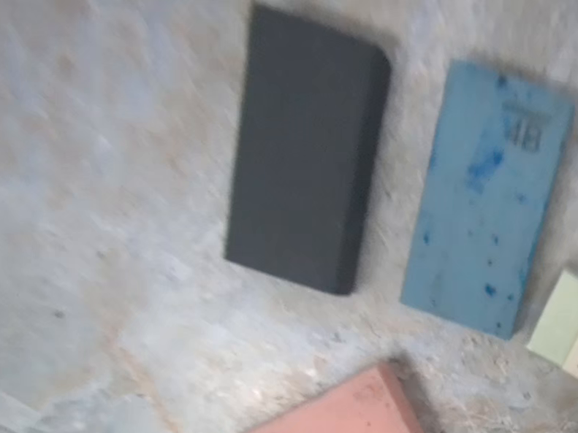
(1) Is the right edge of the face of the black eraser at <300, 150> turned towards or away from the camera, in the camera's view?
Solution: towards the camera
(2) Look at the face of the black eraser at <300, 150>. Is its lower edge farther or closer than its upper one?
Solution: closer
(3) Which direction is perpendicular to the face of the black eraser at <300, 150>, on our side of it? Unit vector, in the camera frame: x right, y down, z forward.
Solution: [-0.42, -0.09, -0.90]
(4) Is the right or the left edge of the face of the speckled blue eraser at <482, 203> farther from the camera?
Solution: the left edge
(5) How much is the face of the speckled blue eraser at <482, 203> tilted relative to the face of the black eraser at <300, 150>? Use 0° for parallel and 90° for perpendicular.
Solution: 2 degrees
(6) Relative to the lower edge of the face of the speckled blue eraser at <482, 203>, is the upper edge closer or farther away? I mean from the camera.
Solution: farther away
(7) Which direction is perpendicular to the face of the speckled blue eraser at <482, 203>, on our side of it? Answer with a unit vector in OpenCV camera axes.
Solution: [-0.46, -0.10, -0.88]
